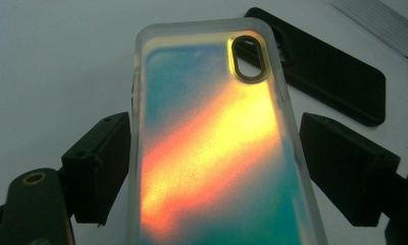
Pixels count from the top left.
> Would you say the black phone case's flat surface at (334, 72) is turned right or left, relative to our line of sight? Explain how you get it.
Normal (right, down, forward): x=0.24, y=-0.45, z=-0.86
Result: Right
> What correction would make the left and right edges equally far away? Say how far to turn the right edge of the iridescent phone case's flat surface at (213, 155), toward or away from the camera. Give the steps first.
Normal (right, down, forward): x=0.07, y=-0.42, z=-0.91
Result: Turn it toward the camera by 6°
